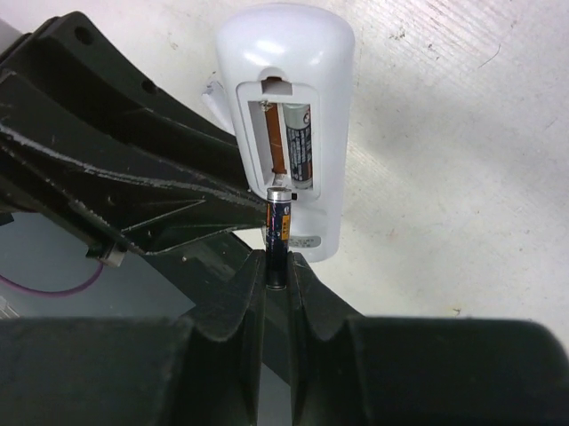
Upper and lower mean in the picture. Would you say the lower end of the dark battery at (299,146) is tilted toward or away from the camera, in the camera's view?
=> away from the camera
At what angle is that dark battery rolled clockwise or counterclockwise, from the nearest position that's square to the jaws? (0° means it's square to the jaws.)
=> 7 deg counterclockwise
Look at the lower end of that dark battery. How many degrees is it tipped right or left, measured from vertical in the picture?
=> 6 deg right
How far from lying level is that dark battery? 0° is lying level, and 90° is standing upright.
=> 30 deg
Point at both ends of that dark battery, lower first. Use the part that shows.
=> (303,188) and (295,102)
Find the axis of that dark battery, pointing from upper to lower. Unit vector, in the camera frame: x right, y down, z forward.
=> [0.11, 0.61, 0.79]
